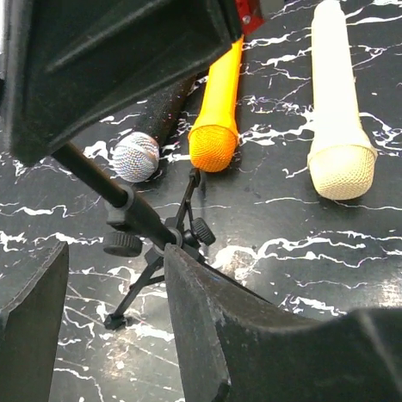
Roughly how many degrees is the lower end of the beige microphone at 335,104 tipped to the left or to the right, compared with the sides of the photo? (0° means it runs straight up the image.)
6° to the right.
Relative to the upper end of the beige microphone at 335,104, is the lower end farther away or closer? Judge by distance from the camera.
Closer.
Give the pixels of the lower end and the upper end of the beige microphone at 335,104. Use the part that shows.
345,199 and 325,0
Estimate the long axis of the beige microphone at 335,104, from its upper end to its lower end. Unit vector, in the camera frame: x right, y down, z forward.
[-0.11, 0.84, -0.52]
